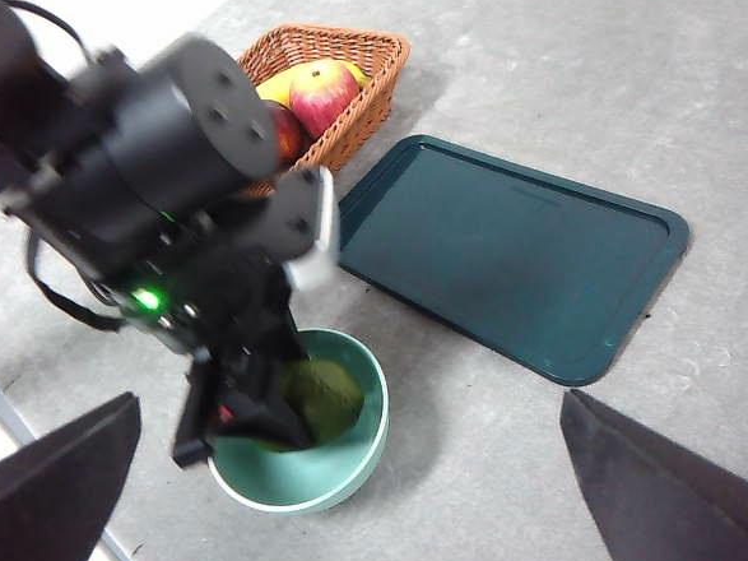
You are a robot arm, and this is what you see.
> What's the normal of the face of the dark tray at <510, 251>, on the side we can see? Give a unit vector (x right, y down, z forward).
(-0.25, -0.59, -0.77)
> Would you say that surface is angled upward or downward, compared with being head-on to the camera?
Upward.
